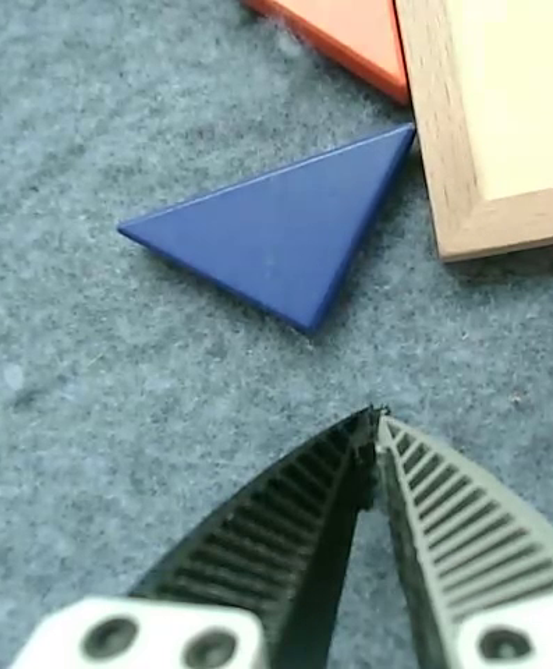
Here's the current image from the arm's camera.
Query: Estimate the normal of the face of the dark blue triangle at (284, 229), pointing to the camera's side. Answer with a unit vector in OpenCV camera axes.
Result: (-0.25, -0.05, -0.97)
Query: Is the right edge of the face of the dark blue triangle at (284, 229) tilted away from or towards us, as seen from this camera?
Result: towards
